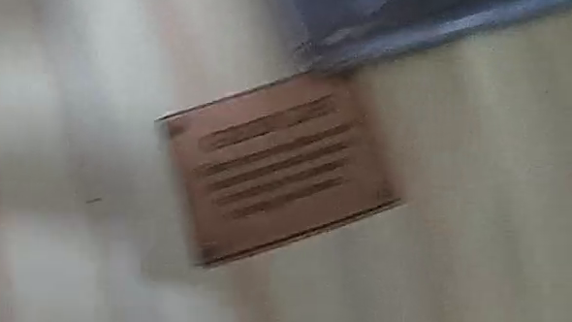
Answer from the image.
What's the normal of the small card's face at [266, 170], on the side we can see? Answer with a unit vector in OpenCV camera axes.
[0.19, -0.29, -0.94]
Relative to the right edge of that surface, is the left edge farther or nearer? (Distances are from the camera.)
nearer
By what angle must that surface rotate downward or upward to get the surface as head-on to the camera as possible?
turn it downward by 16°
